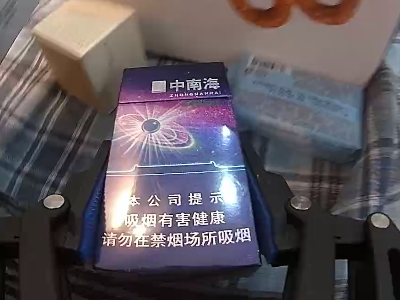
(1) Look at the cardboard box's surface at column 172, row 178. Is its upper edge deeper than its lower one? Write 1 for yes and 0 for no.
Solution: 1
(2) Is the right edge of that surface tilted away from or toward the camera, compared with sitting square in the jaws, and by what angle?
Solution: toward by 5°
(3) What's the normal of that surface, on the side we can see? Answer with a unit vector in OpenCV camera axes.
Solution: x=-0.02, y=-0.57, z=-0.82
